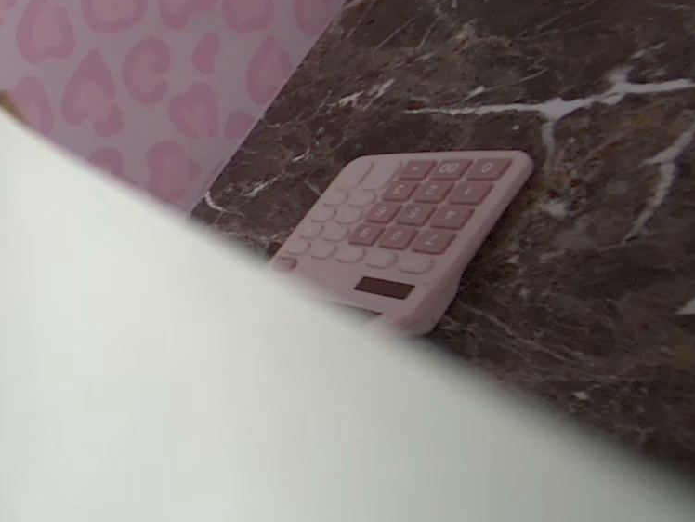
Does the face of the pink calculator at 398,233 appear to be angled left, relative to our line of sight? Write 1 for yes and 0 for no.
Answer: 1
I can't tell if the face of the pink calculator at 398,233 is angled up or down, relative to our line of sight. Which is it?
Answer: up
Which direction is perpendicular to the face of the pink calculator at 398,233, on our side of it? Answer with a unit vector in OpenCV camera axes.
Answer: (-0.45, -0.66, -0.61)
